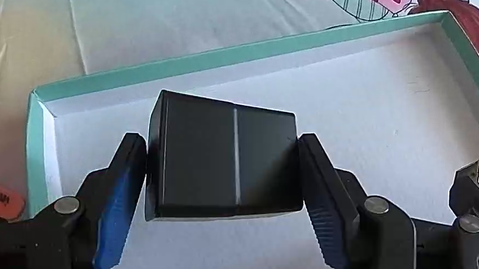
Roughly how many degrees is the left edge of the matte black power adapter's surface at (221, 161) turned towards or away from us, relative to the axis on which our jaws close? 15 degrees towards us
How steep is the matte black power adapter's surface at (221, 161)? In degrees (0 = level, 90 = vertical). 10 degrees
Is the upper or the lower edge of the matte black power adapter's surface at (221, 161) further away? the upper edge
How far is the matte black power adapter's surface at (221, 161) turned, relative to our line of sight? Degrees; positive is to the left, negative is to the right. -17
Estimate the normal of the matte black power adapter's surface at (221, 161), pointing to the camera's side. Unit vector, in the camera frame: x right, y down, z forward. [0.33, -0.28, -0.90]
